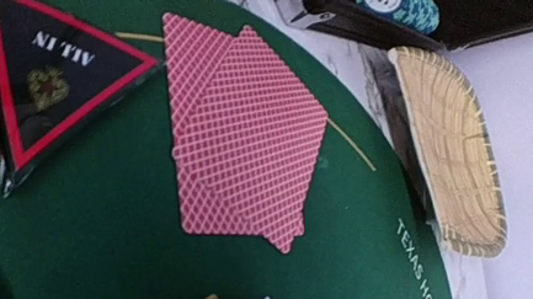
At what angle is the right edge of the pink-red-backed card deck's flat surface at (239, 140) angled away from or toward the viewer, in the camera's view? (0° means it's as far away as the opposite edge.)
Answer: away by 46 degrees
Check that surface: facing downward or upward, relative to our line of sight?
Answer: up
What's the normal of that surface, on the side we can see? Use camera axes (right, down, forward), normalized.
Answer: (0.72, -0.31, -0.62)
